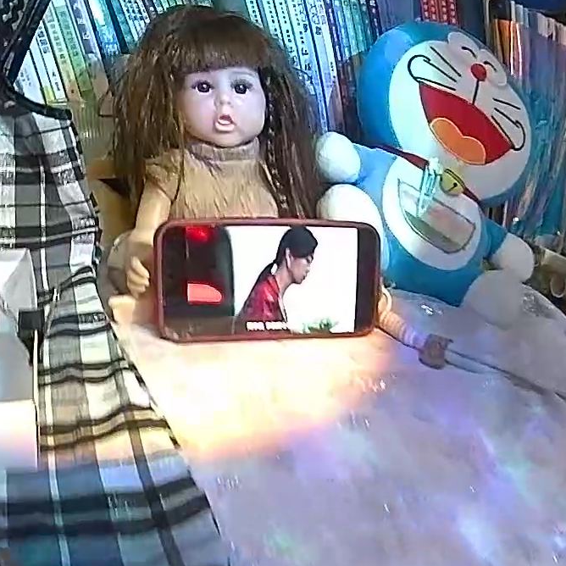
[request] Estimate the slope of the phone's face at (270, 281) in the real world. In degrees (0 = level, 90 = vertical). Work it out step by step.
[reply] Normal (right, down, forward): [0.39, 0.15, -0.91]
Up: [0.12, -0.94, -0.33]
Result: 78 degrees
